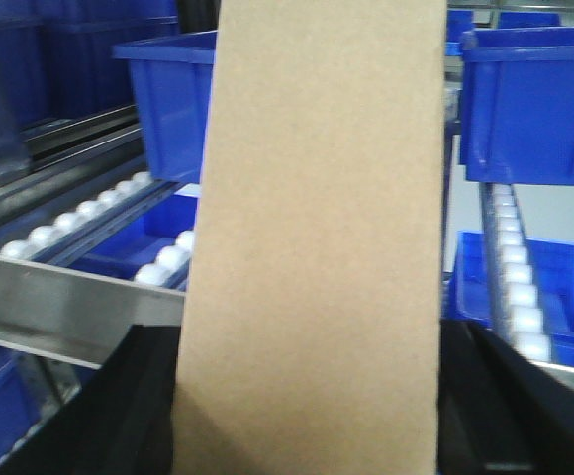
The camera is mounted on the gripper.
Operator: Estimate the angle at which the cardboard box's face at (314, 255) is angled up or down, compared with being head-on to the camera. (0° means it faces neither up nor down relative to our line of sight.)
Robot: 4 degrees up
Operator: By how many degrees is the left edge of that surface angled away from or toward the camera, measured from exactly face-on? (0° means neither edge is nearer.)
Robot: 3 degrees away
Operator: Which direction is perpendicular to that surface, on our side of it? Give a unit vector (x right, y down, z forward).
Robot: x=-0.10, y=-0.10, z=-0.99
